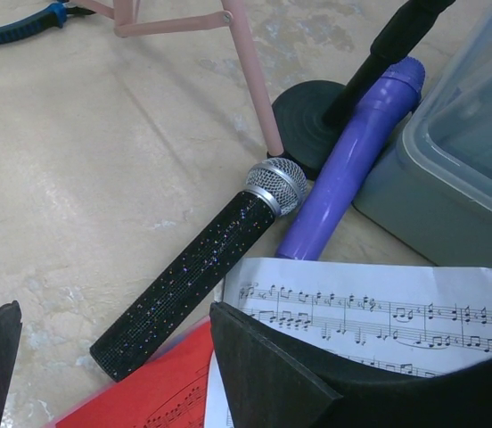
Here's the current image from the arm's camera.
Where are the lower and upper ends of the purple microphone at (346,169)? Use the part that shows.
(291,264) and (411,57)
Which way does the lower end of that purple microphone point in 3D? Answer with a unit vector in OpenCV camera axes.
(-0.48, 0.82, -0.30)
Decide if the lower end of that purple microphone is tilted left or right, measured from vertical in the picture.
Left
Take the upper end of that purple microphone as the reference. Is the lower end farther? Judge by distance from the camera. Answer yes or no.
No
